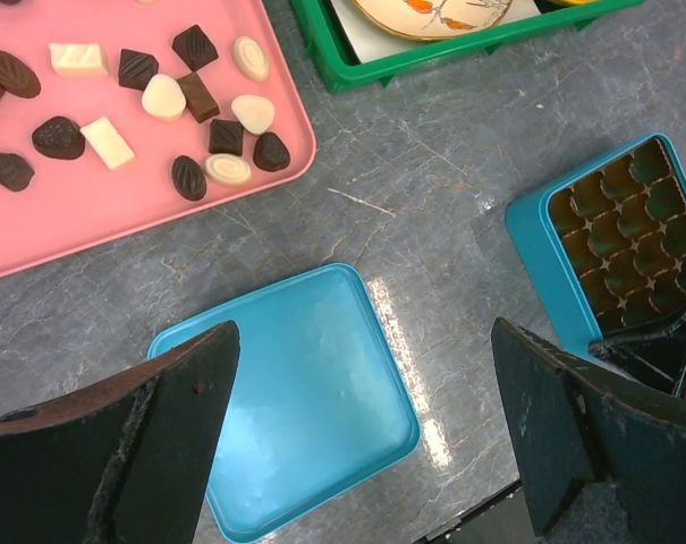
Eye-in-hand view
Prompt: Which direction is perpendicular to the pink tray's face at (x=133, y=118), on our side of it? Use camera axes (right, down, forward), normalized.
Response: [0.24, -0.05, -0.97]

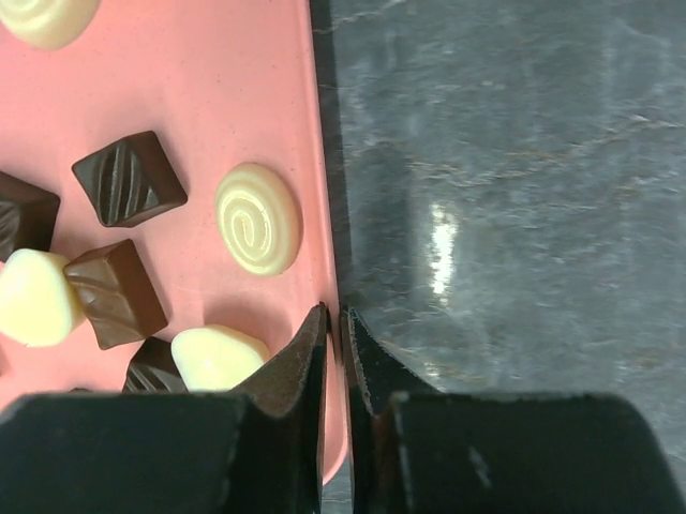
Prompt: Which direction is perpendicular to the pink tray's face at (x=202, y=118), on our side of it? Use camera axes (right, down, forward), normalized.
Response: [-0.17, 0.23, -0.96]

